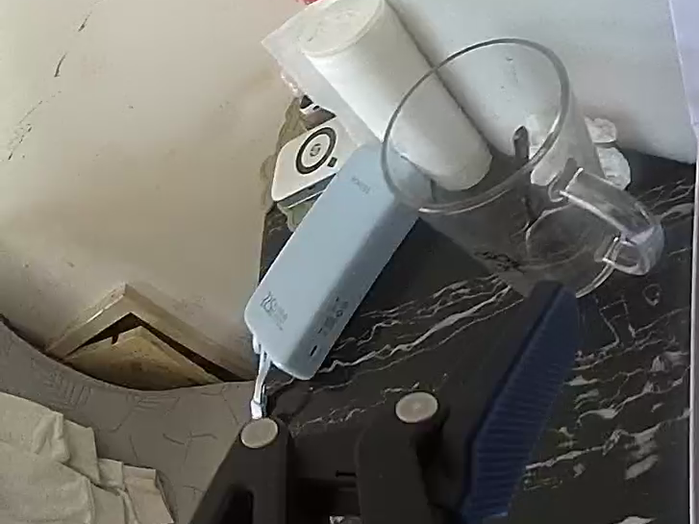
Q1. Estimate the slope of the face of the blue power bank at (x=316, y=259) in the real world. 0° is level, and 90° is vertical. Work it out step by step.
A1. Normal (right, down, forward): [-0.61, -0.43, -0.67]
Up: [-0.64, -0.44, -0.63]
Result: 3°

